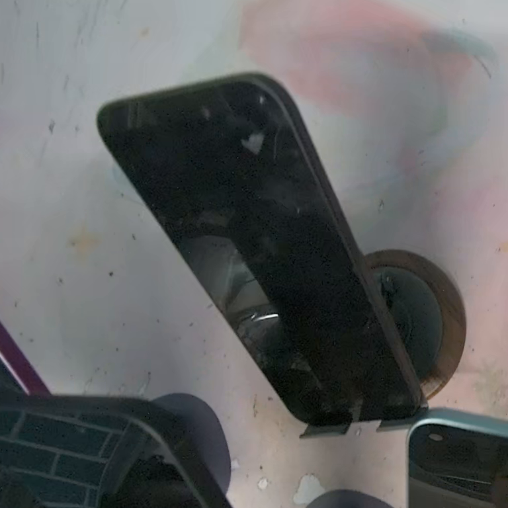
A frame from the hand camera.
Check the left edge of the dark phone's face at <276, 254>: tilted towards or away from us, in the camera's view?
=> away from us
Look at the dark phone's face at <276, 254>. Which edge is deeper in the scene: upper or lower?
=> the lower edge
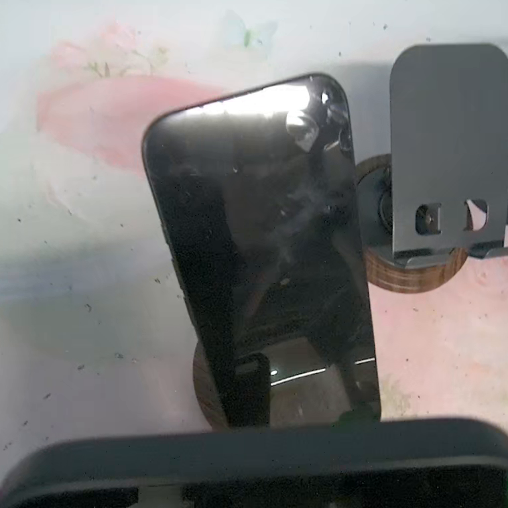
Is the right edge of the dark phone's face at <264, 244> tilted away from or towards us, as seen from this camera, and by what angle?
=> 12 degrees away from us
